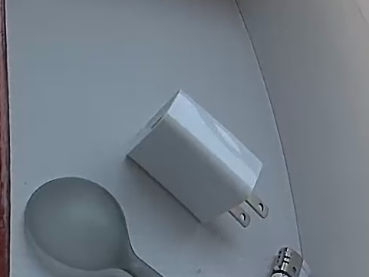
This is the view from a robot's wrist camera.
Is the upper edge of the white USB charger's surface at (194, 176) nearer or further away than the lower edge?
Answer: Nearer
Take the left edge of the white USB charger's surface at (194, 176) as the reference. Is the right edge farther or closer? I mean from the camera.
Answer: Closer
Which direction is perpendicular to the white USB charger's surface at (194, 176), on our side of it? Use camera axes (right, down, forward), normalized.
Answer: (-0.25, 0.66, -0.71)
